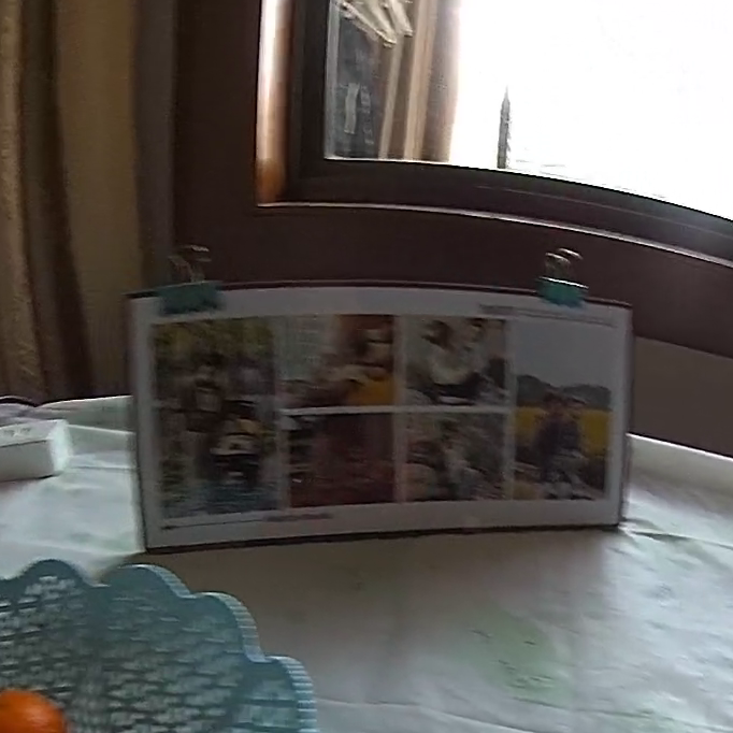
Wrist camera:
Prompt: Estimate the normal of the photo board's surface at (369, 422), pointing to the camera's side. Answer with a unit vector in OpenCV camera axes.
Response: [0.18, -0.04, -0.98]

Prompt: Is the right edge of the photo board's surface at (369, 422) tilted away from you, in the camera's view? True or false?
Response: true

